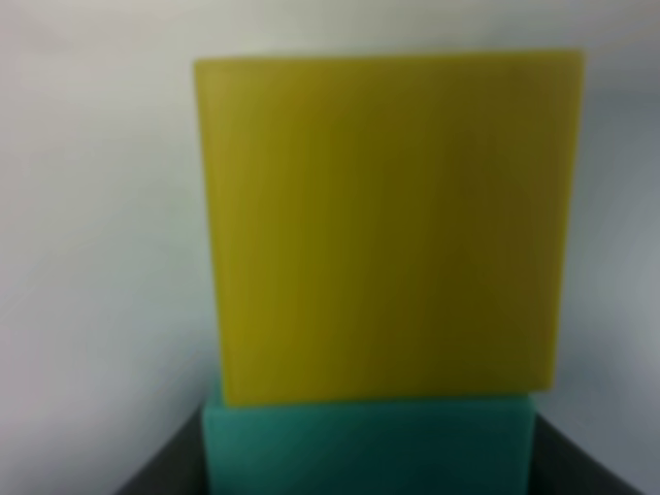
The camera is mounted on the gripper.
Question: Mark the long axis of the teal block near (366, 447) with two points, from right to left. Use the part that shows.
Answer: (537, 449) and (200, 447)

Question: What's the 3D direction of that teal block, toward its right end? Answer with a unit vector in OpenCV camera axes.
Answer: [1.00, 0.01, 0.00]

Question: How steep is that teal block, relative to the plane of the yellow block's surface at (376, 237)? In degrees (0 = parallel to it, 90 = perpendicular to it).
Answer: 3 degrees

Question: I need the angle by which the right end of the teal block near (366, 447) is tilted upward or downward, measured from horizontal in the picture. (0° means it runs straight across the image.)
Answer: 0 degrees

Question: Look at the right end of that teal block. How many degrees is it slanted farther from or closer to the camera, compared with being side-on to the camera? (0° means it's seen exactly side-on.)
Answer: farther from the camera by 3 degrees

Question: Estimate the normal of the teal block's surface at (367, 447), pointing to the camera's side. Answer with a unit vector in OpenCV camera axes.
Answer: [0.00, 0.27, -0.96]

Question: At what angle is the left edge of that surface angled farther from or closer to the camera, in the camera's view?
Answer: closer to the camera by 3 degrees

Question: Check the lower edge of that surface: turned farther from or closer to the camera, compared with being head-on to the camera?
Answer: farther from the camera

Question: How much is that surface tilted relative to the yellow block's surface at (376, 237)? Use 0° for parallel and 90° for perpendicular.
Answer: 5 degrees

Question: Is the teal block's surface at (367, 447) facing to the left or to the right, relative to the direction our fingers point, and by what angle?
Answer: to the left by 2 degrees

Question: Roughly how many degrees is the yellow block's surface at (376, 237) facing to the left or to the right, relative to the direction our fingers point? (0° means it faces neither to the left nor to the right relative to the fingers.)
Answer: to the right by 1 degree

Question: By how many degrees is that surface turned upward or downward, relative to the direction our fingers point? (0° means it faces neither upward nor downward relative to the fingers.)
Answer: upward by 2 degrees

